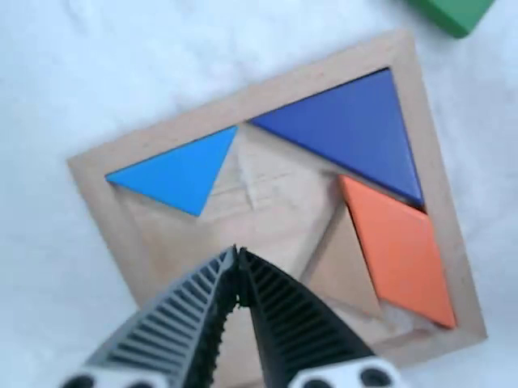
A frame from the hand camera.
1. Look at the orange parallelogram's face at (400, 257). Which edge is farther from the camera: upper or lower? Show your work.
Normal (right, down, forward): (0.01, 0.23, -0.97)
Result: lower
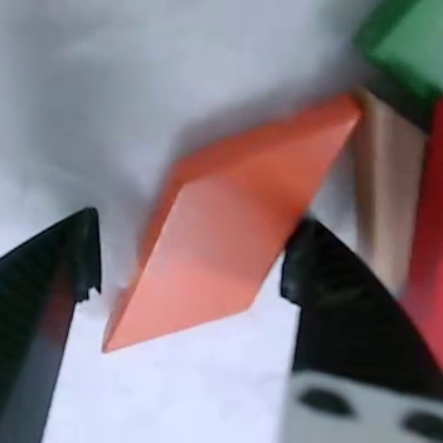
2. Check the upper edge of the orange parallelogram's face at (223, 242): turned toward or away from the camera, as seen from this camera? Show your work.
Normal (right, down, forward): (0.15, 0.59, -0.79)
Result: toward
